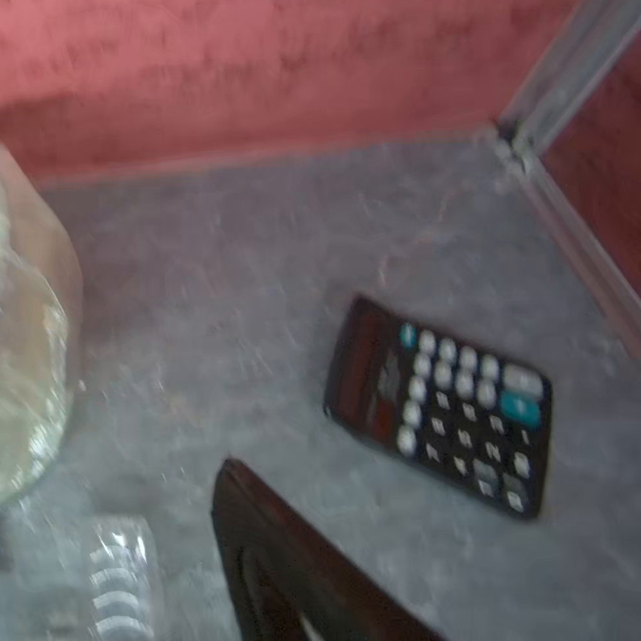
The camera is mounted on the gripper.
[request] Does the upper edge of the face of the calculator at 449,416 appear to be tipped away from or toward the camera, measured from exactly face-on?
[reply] away
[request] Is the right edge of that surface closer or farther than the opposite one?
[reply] farther
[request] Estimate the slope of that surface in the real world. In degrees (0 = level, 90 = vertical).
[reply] 8°
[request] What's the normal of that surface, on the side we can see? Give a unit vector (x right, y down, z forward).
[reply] (0.34, -0.39, -0.86)
